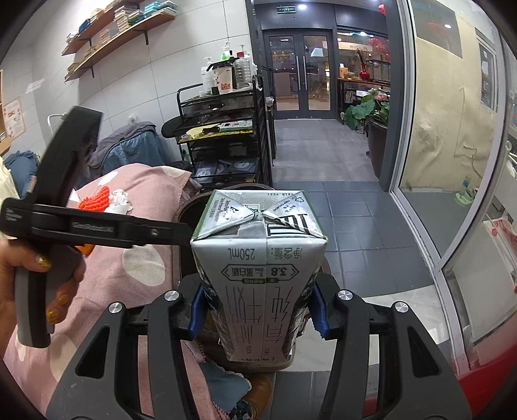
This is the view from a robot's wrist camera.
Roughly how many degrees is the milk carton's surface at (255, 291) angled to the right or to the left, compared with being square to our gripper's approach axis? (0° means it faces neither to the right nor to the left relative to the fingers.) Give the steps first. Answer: Normal (right, down, forward): x=-0.01, y=0.47, z=-0.88
Fingers: x=0.00, y=-0.26, z=0.97
Result: 0 degrees
